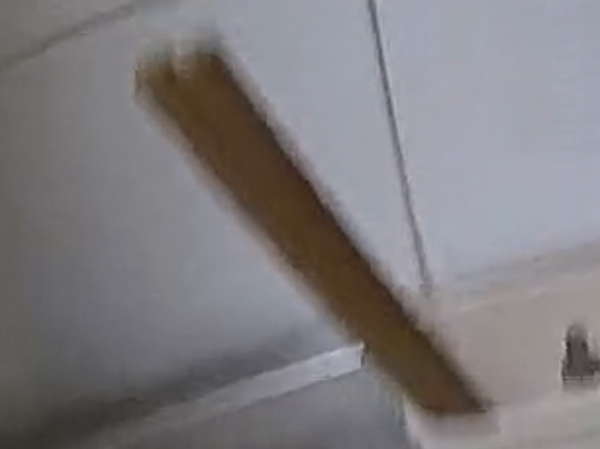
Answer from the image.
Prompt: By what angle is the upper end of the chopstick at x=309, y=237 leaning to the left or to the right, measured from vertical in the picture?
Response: 39 degrees left

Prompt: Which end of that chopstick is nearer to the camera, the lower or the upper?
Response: upper

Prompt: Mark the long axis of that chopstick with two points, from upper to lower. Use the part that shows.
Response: x=160, y=46 and x=469, y=424

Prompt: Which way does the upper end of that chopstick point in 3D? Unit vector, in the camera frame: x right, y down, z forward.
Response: [-0.55, -0.63, -0.55]

